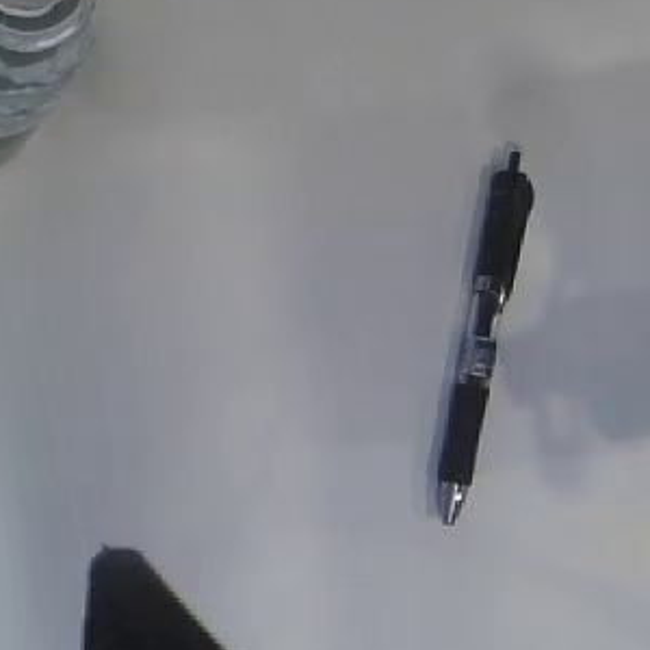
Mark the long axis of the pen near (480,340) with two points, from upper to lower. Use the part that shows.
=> (520,150) and (442,523)
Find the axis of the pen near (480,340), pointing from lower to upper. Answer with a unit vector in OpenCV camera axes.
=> x=0.19, y=-0.97, z=0.14
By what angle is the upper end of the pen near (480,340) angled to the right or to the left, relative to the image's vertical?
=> Right by 12°.
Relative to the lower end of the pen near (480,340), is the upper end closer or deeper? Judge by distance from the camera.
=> Deeper.
